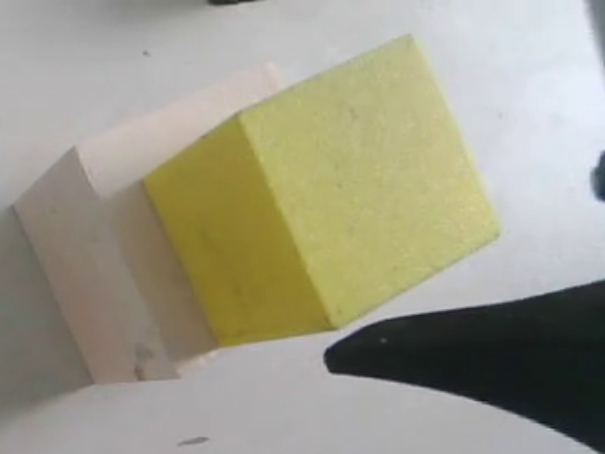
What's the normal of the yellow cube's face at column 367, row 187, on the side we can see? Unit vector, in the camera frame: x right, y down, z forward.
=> [0.54, -0.21, -0.81]
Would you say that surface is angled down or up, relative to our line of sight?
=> Up
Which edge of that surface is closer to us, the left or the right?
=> Left
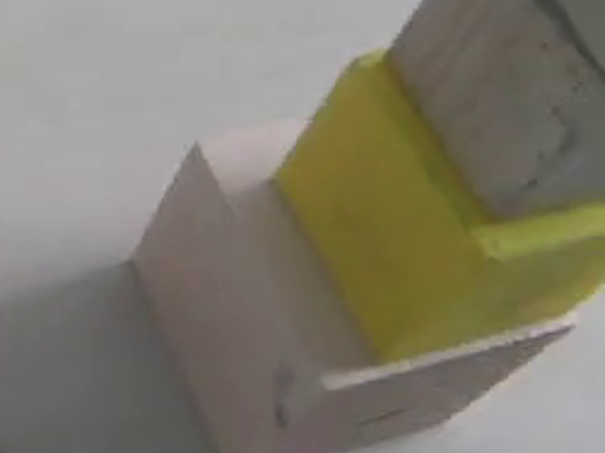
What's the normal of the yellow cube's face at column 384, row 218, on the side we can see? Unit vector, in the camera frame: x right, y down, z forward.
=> [-0.83, 0.24, -0.51]
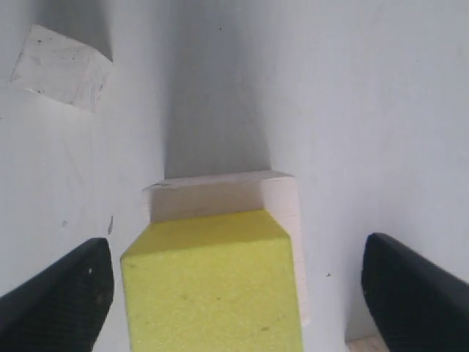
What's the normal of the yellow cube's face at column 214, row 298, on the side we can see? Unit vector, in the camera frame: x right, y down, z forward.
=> [0.07, 0.06, -1.00]
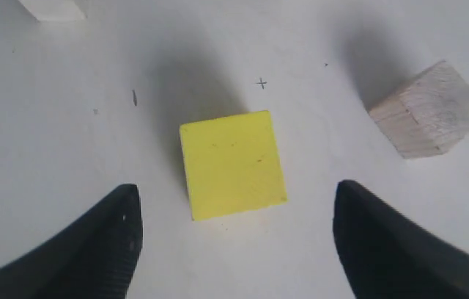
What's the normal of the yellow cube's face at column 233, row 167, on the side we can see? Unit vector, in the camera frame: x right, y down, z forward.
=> [0.07, -0.13, -0.99]
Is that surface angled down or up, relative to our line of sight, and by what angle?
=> 5 deg up
